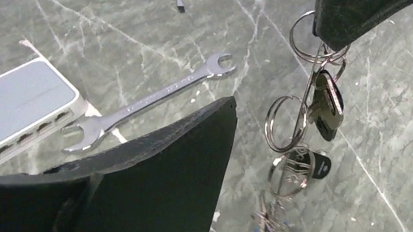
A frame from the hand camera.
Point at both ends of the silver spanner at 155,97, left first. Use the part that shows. 60,147 and 232,57
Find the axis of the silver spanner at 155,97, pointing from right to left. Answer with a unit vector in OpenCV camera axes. x=-0.83, y=0.51, z=-0.21
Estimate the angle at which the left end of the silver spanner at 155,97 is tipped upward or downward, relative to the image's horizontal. 27° downward.
